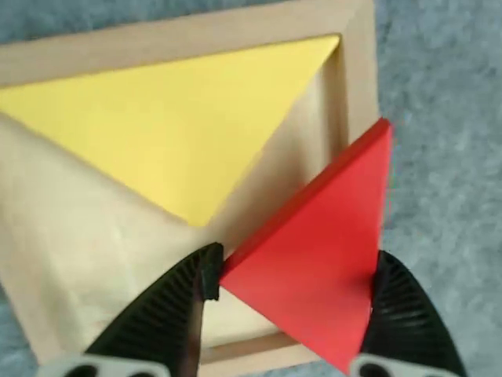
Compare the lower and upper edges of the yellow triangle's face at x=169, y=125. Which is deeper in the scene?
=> lower
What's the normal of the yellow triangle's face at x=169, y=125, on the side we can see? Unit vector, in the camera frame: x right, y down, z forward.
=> x=0.11, y=0.31, z=-0.94
